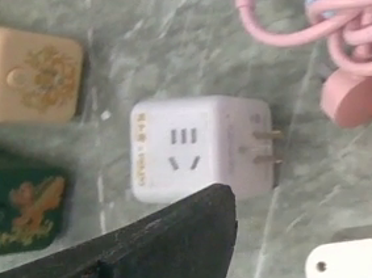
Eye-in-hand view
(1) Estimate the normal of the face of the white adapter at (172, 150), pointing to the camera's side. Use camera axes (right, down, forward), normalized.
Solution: x=-0.61, y=-0.03, z=-0.79
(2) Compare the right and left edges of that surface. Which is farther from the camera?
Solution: Left
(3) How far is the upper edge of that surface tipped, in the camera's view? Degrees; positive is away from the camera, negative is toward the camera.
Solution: 1
